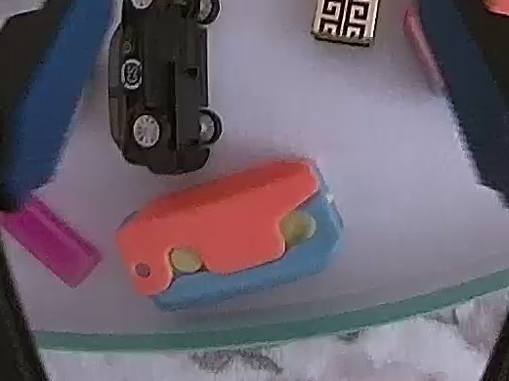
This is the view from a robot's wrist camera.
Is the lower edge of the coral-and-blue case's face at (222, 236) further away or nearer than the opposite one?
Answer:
Further away.
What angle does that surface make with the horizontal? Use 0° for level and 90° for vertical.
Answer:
3 degrees.
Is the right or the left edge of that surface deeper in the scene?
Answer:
Left.
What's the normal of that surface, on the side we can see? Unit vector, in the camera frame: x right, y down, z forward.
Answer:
x=-0.15, y=0.18, z=-0.97
